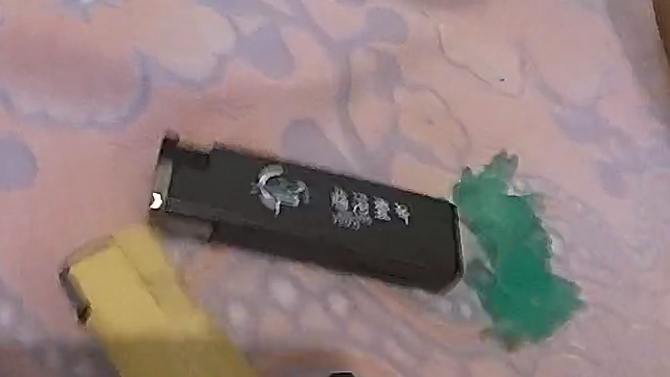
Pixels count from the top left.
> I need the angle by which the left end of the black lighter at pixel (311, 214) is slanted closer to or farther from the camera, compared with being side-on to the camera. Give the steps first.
Ends: left (154, 173); right (465, 257)
Axis, right to left (right, down, forward): (-0.94, -0.25, -0.23)
Result: Closer to the camera by 13°.
